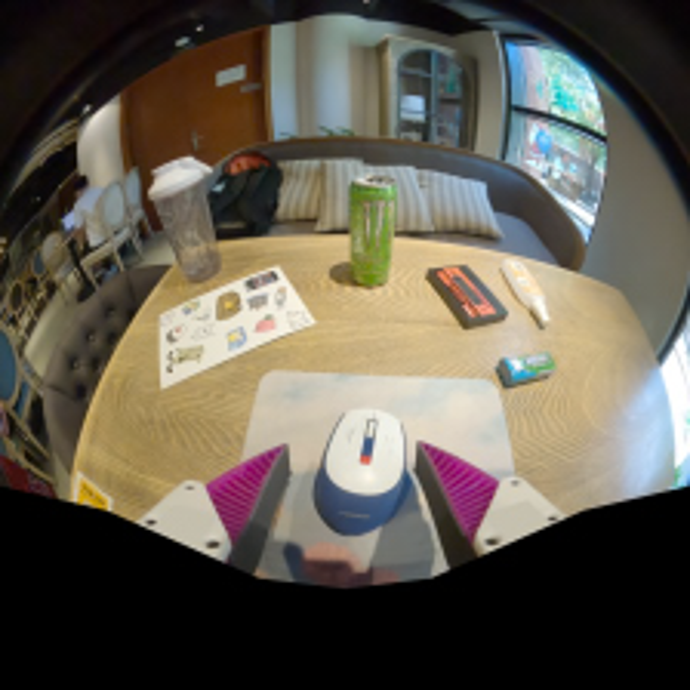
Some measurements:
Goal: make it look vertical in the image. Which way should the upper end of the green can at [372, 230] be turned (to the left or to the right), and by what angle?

Turn it 2° to the left

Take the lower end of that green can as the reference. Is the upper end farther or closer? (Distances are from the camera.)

Closer

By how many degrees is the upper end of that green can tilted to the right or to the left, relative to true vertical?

0°

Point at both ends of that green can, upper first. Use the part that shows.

[373, 176] and [369, 285]

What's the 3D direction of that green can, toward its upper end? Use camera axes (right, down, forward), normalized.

x=-0.03, y=-0.64, z=-0.77

